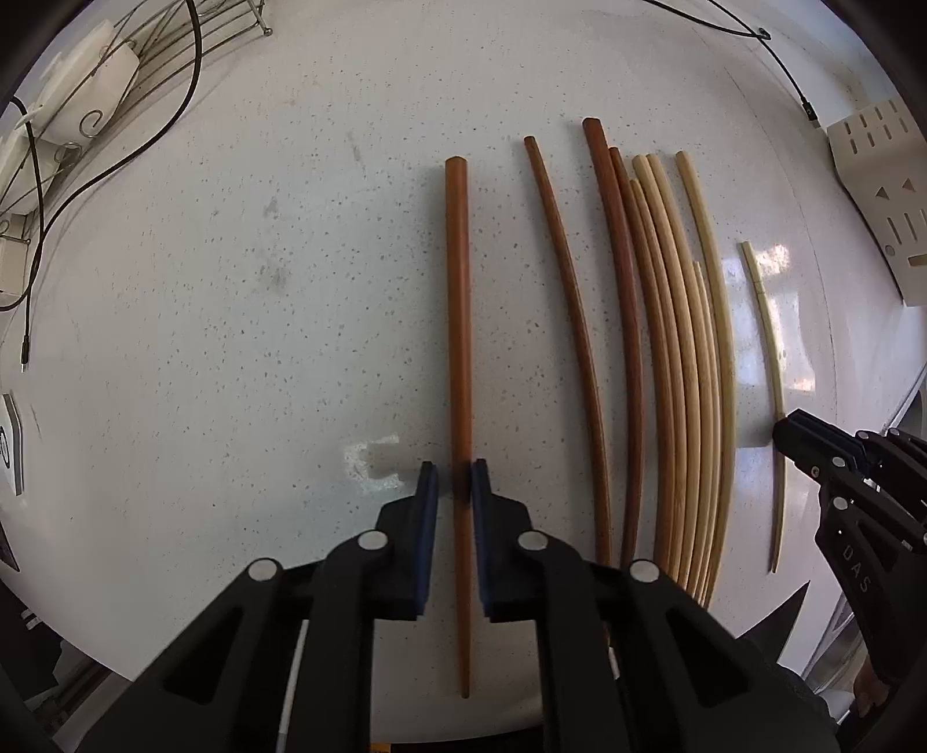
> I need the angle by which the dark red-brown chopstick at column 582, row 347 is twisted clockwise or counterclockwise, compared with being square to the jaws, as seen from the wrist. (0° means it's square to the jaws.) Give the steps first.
Ends: upper column 527, row 136; lower column 604, row 564
Axis, lower to upper (right, down, forward): (-0.19, -0.98, -0.06)
Fingers: (-0.02, -0.23, 0.97)
Result: 12° counterclockwise
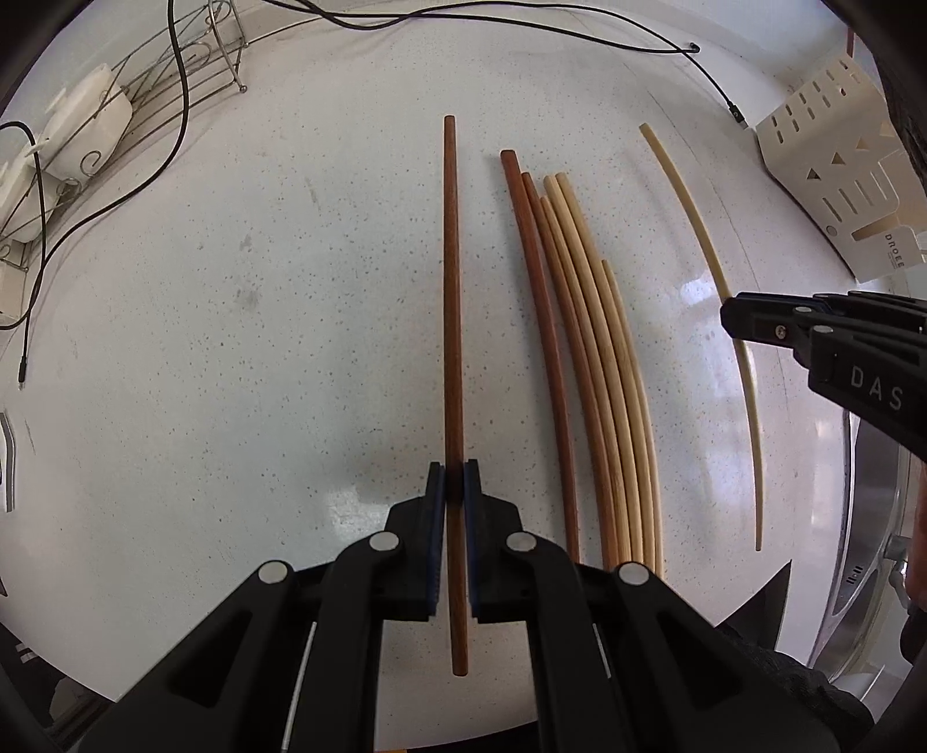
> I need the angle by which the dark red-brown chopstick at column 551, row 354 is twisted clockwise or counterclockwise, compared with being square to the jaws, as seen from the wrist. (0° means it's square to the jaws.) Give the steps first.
Ends: upper column 506, row 149; lower column 573, row 562
Axis, lower to upper (right, down, forward): (-0.14, -0.99, 0.07)
Fingers: (-0.02, -0.23, 0.97)
Result: 9° counterclockwise
